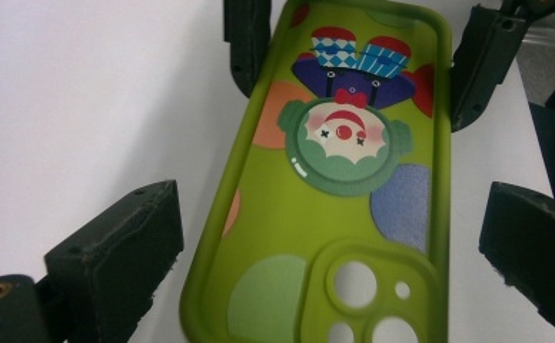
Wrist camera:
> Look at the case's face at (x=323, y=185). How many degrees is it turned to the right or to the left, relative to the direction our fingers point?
2° right
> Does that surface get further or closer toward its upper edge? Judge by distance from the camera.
further
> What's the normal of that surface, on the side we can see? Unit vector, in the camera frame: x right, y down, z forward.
x=-0.05, y=-0.41, z=-0.91
